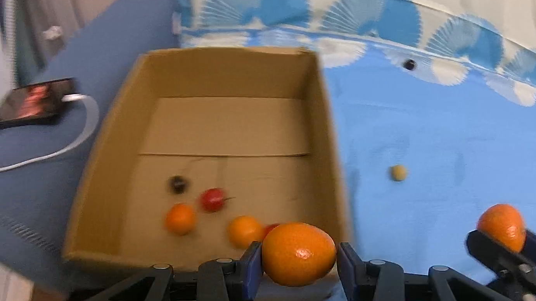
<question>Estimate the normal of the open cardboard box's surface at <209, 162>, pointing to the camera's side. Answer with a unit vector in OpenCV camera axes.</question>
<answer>[0.02, -0.62, -0.78]</answer>
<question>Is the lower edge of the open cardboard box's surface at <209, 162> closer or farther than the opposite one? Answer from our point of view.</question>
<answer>closer</answer>
